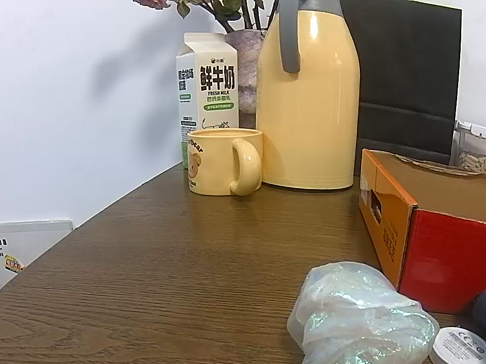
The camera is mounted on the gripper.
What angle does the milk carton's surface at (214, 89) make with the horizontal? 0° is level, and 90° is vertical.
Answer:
88 degrees.
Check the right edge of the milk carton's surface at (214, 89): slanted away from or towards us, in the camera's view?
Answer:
Away from us.
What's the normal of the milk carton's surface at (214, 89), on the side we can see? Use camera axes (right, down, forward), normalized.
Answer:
x=0.52, y=0.17, z=-0.83
